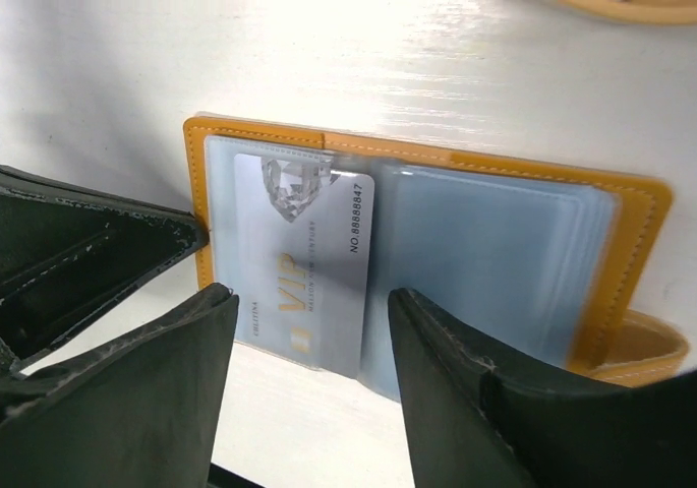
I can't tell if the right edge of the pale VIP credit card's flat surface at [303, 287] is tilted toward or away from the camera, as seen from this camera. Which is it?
toward
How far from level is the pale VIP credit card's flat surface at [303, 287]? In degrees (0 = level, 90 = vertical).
3 degrees
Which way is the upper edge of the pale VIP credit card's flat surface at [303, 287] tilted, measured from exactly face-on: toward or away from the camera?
toward
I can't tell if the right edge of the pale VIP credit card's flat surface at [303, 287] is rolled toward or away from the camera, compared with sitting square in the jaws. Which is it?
toward
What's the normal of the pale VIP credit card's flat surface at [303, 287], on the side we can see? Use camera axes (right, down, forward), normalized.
(-0.35, 0.36, -0.86)
